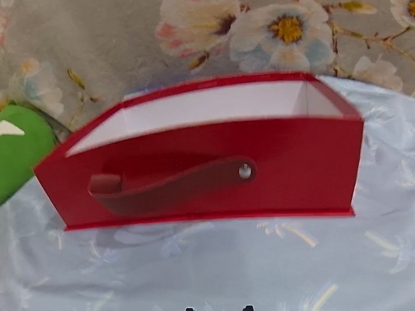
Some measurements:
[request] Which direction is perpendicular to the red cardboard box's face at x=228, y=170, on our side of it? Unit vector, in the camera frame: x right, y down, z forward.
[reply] x=-0.16, y=0.46, z=-0.88
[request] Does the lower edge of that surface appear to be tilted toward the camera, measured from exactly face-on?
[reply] no
